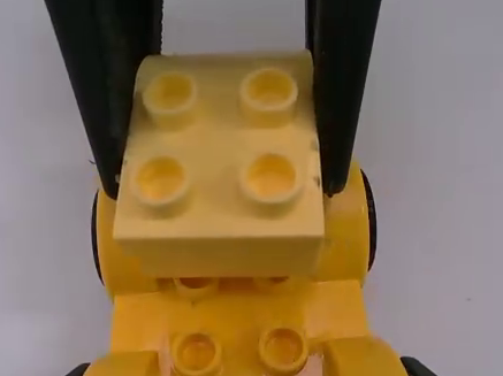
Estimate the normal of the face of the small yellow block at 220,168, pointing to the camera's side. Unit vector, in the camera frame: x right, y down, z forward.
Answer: [-0.01, -0.46, -0.89]
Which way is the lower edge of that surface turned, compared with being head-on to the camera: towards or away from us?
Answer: towards us
